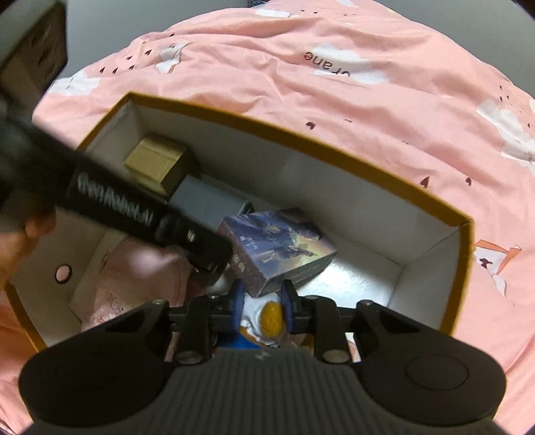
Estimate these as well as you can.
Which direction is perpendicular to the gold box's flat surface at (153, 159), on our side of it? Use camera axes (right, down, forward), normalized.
x=-0.04, y=-0.35, z=-0.93
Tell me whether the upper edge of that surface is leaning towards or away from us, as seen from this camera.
away from us
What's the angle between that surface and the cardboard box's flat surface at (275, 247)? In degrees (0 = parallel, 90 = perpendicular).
48 degrees
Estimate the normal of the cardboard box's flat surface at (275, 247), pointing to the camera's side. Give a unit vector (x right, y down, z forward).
x=0.44, y=-0.79, z=-0.43
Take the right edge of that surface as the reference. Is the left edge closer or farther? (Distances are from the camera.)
closer
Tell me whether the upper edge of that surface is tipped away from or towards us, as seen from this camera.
away from us
